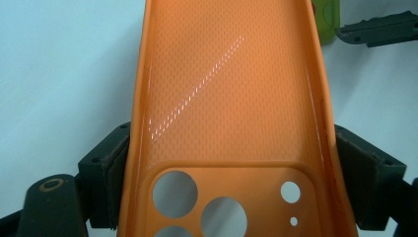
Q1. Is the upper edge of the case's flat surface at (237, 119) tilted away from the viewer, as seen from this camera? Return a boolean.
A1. True

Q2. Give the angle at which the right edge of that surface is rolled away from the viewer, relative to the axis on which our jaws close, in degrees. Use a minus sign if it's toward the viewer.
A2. 2

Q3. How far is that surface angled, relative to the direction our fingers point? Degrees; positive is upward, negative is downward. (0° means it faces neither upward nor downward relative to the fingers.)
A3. 37

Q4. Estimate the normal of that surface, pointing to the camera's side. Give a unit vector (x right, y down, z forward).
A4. x=0.03, y=-0.33, z=-0.94

